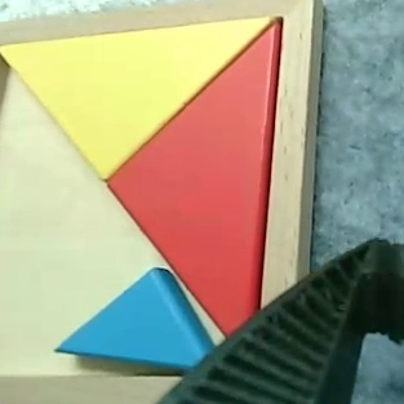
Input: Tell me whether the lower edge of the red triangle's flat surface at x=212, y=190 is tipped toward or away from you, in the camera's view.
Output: Toward
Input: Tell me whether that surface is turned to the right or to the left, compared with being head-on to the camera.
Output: Left
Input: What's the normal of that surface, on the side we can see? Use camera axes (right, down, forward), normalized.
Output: (-0.50, -0.22, -0.84)
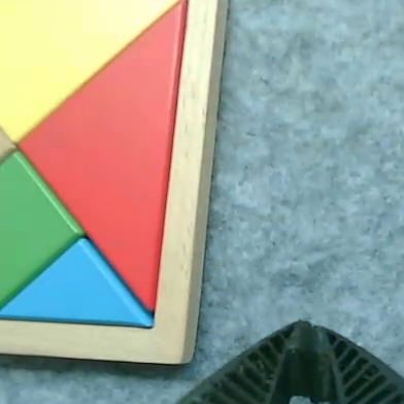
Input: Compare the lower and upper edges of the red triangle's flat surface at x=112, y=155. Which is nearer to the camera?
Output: Lower
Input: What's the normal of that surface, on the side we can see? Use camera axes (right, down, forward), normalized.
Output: (-0.35, -0.23, -0.91)
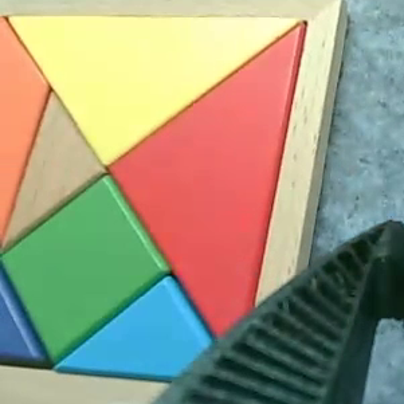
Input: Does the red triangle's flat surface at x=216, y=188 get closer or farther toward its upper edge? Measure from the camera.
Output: Farther
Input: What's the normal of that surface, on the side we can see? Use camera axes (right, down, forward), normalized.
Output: (-0.43, -0.26, -0.86)
